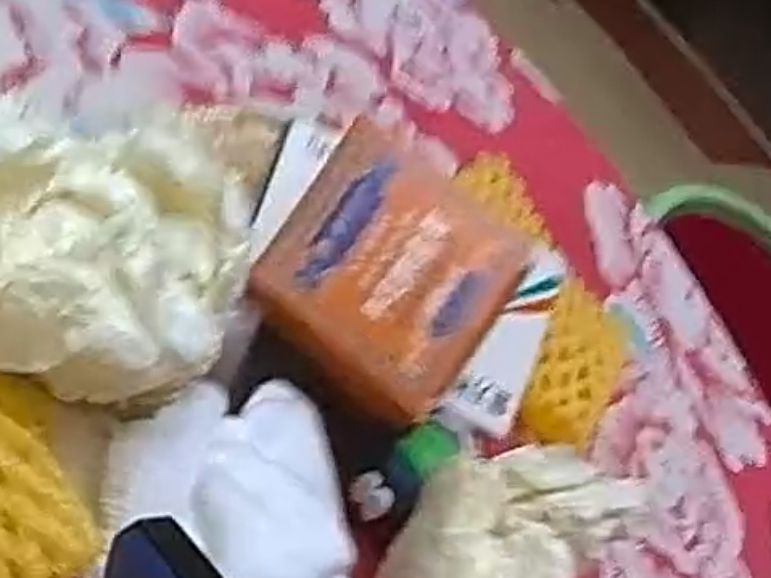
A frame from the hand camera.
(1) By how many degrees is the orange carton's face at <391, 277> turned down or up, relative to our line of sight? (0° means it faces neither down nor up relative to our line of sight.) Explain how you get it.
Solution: Normal (right, down, forward): (0.12, -0.19, -0.97)
Result: 12 degrees up
